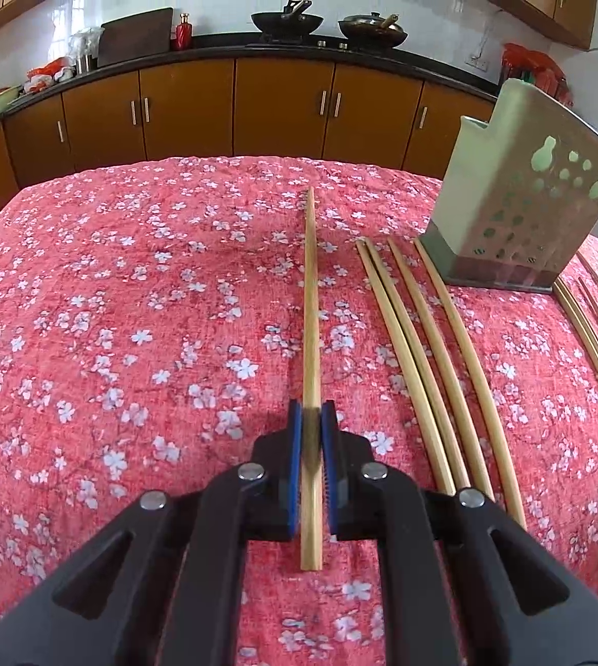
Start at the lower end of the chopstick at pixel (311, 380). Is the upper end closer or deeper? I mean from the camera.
deeper

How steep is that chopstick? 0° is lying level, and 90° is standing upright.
1 degree

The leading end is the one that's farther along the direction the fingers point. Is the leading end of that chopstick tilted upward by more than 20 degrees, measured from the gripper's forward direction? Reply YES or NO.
YES

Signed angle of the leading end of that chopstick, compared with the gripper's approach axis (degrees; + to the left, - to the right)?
0

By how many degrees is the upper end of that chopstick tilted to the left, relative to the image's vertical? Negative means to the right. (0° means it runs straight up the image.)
0

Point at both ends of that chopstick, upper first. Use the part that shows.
(310, 187) and (311, 570)

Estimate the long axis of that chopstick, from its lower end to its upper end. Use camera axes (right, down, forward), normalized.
x=0.02, y=-0.78, z=0.63

